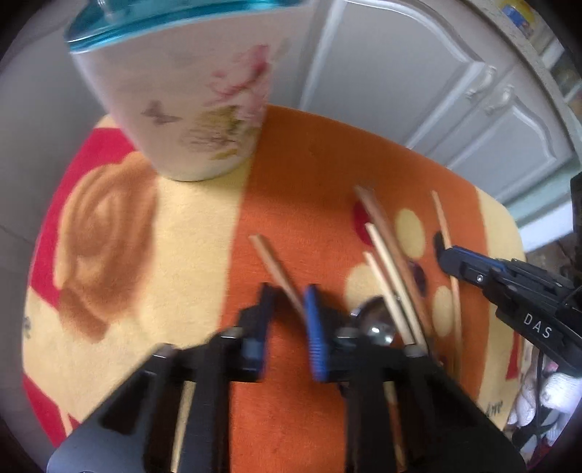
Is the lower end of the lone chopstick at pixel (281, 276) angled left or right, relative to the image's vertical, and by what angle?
Right by 32°.

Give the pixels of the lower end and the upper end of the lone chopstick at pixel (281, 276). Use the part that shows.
(308, 319) and (254, 233)

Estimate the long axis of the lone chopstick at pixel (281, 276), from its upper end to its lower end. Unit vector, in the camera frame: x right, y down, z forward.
x=0.54, y=0.82, z=-0.21

